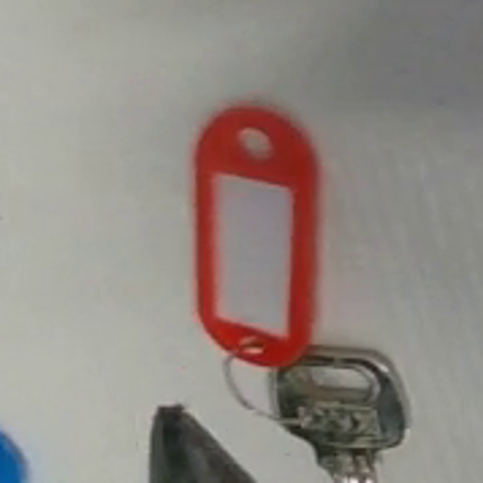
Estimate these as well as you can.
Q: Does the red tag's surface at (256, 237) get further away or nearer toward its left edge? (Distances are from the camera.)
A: Further away.
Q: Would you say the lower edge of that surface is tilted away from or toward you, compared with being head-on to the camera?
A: Away.
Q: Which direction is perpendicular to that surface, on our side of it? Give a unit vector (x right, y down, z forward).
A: [-0.43, 0.49, -0.76]
